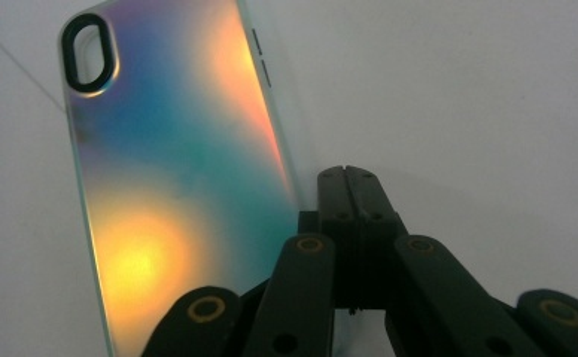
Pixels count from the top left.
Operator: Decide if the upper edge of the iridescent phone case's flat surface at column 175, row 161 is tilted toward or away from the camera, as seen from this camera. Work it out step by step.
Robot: Normal (right, down, forward): [-0.18, -0.14, -0.97]
Result: away from the camera
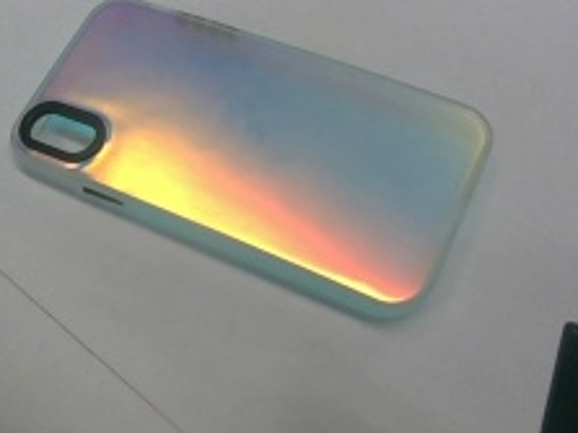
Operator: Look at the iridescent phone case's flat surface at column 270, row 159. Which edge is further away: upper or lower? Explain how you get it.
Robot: Normal (right, down, forward): [0.07, -0.50, -0.86]
Result: the upper edge
